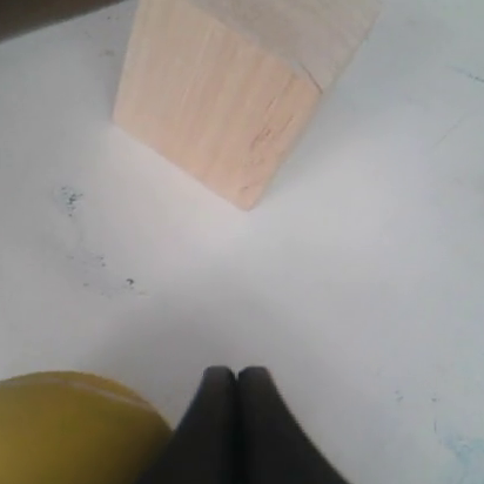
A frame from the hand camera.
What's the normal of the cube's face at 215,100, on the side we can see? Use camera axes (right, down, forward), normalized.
x=-0.43, y=0.64, z=-0.64
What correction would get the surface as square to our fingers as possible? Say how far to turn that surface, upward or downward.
Turn it up by 27°.
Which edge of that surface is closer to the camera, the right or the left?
Right.
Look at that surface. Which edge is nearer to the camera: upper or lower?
Upper.
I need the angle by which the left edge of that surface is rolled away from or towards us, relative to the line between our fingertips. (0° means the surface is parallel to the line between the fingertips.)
Away by 27°.
